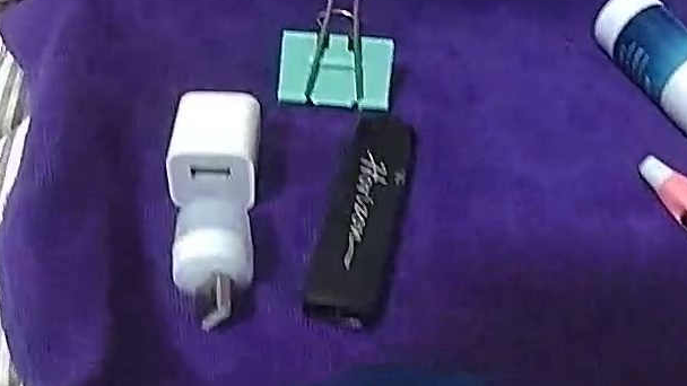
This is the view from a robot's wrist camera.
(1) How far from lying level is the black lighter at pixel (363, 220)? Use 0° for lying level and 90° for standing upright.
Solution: 0°.
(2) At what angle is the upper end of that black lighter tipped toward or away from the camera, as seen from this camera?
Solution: 40° away from the camera.
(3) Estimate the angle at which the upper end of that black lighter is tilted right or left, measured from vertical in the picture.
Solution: 15° right.
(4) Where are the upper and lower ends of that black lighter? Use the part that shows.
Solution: (391, 115) and (335, 325)
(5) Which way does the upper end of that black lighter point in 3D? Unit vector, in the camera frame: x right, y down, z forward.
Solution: x=0.22, y=-0.73, z=0.65
